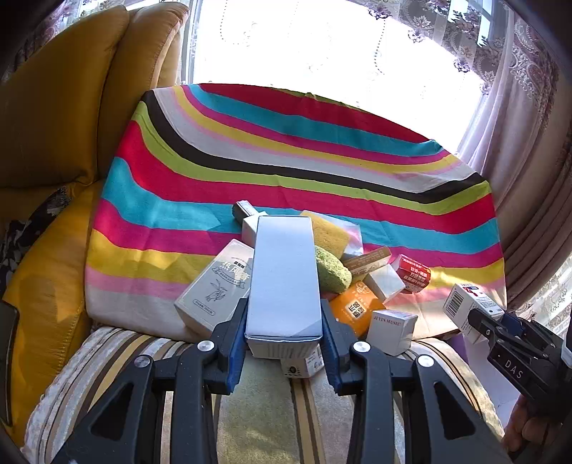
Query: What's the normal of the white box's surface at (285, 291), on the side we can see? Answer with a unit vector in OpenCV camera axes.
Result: (0.01, -0.66, -0.75)
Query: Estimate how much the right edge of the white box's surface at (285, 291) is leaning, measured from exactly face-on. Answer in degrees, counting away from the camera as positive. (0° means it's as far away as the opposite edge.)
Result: 0
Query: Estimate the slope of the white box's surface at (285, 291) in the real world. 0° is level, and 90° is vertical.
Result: 11°
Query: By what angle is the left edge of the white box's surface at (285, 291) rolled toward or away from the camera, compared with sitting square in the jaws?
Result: 1° away
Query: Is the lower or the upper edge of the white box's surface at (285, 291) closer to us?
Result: Lower
